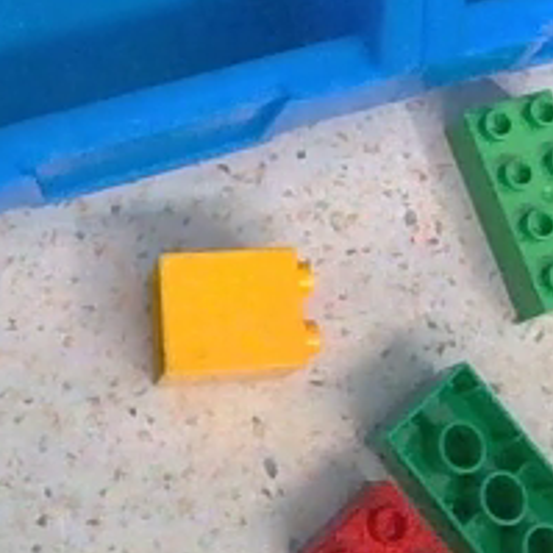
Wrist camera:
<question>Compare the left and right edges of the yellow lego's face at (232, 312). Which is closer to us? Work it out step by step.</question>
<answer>Normal (right, down, forward): [0.18, -0.13, -0.97]
Result: The left edge</answer>
